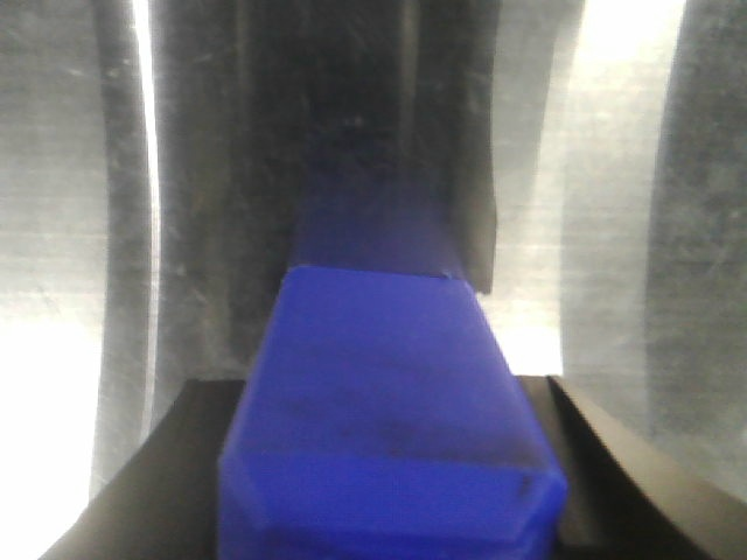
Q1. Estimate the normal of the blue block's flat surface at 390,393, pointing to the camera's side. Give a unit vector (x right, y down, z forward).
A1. x=0.06, y=-0.95, z=-0.31

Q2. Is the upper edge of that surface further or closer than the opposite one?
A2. Further

